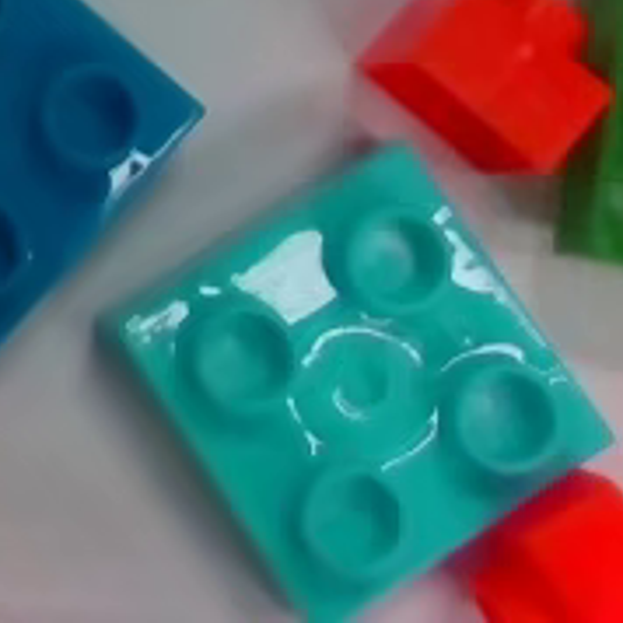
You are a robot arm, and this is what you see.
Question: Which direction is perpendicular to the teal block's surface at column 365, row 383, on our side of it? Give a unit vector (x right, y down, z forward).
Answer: x=0.20, y=0.04, z=-0.98

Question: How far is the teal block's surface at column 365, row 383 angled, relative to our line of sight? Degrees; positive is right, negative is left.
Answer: 13

